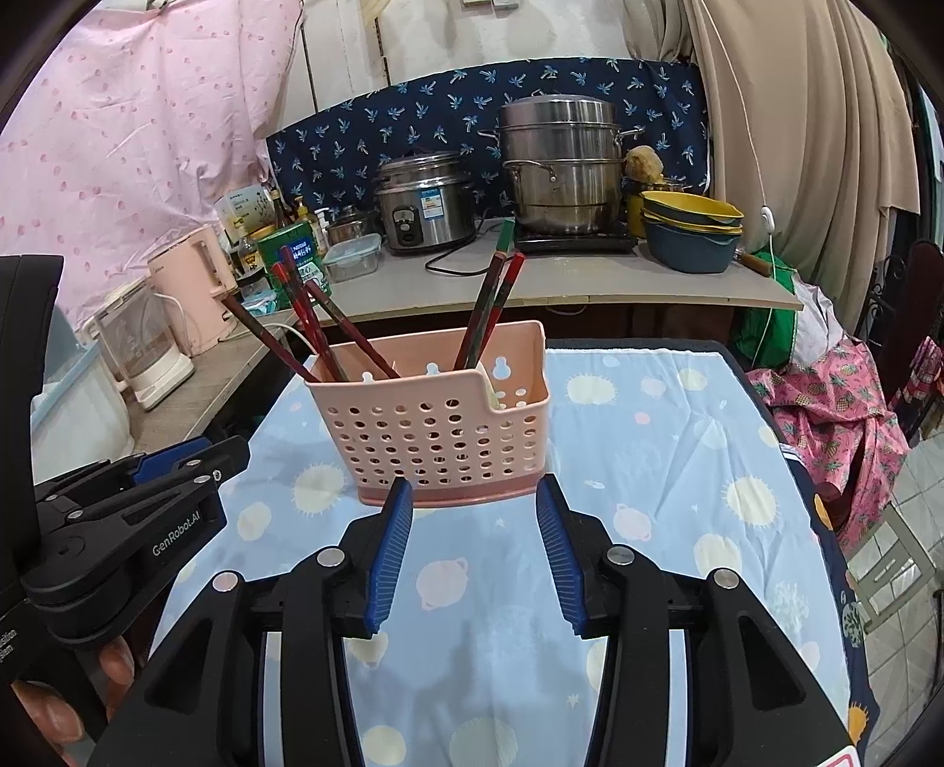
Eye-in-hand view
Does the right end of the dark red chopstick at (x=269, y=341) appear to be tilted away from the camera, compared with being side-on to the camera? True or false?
True.
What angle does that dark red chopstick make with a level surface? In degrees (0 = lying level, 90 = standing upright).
69°.
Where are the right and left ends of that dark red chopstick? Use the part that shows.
(x=317, y=385) and (x=223, y=295)
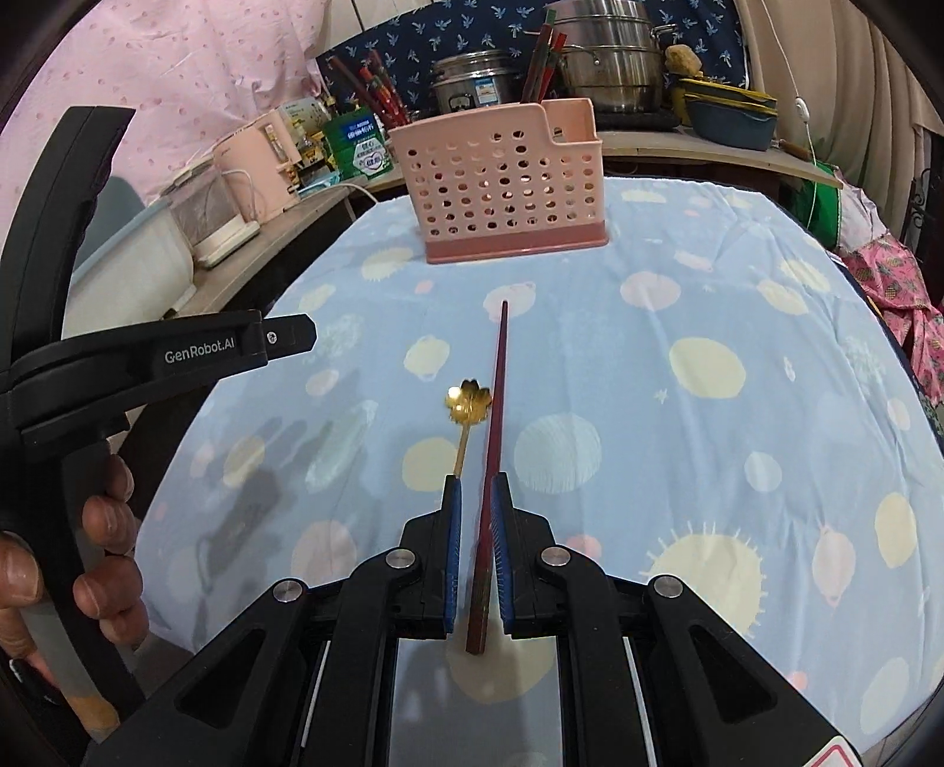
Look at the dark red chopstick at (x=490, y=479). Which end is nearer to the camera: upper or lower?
The lower end.
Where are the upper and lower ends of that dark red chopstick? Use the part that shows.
(x=505, y=300) and (x=472, y=655)
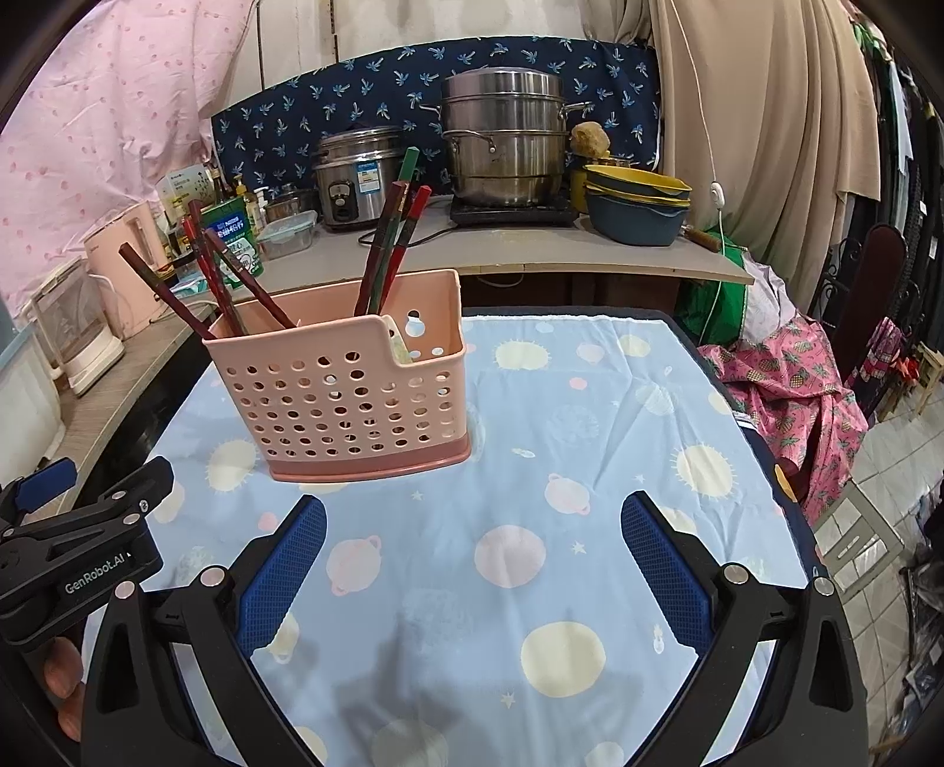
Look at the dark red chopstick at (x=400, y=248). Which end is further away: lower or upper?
The lower end.
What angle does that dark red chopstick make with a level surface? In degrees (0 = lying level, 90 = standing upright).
62°.
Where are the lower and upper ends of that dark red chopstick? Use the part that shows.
(x=377, y=313) and (x=426, y=185)
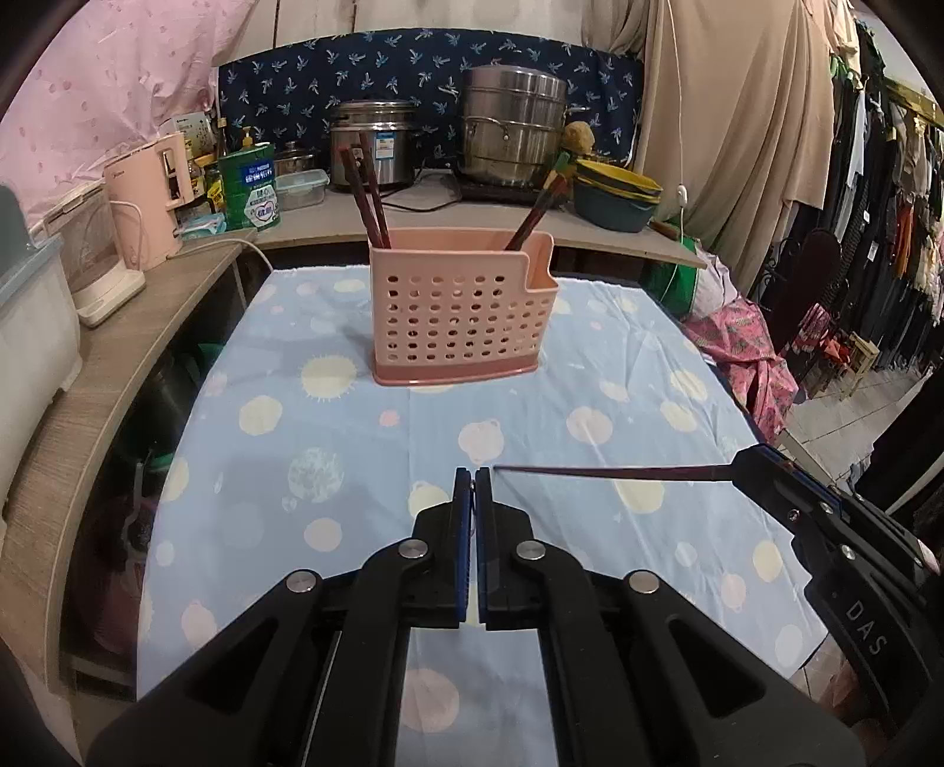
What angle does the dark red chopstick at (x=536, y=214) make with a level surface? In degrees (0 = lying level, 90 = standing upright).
64°.
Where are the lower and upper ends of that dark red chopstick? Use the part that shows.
(x=509, y=252) and (x=563, y=176)
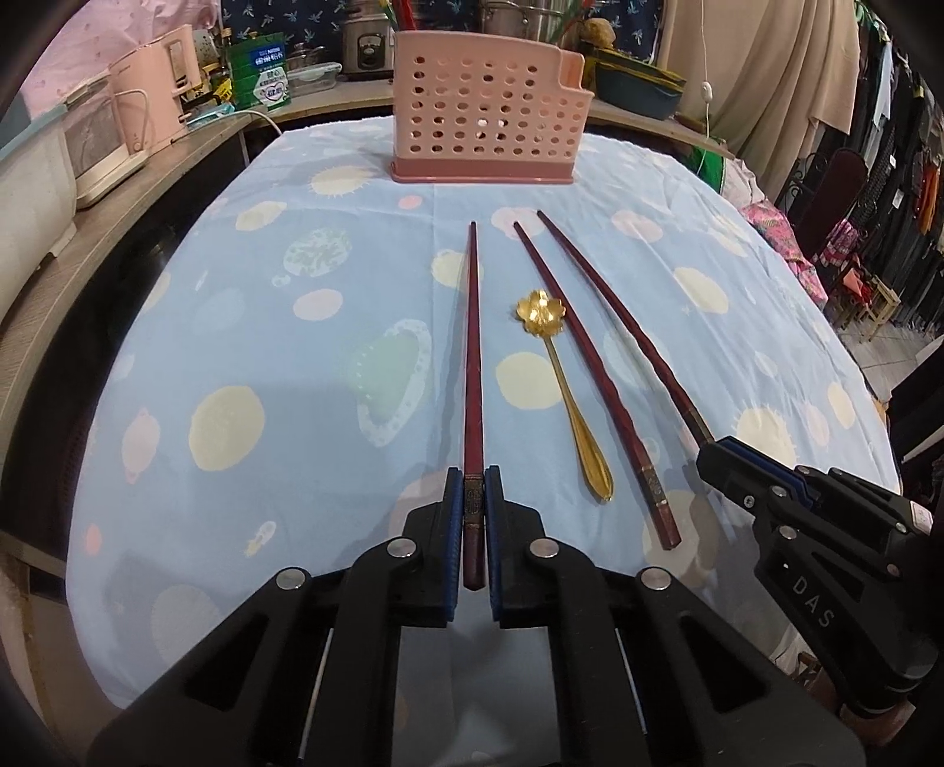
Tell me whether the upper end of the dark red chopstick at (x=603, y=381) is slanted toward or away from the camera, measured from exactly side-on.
Away from the camera.
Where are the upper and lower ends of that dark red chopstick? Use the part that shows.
(x=515, y=223) and (x=673, y=548)
